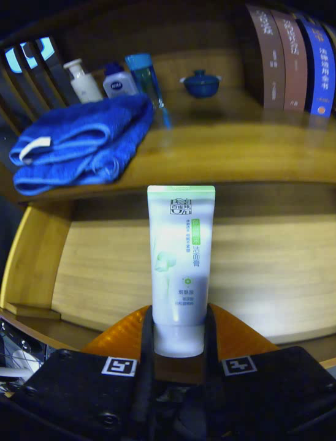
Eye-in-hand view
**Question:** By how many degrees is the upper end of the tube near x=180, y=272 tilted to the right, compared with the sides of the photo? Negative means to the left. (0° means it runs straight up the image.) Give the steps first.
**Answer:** Ends: upper x=180, y=185; lower x=179, y=358
Result: 0

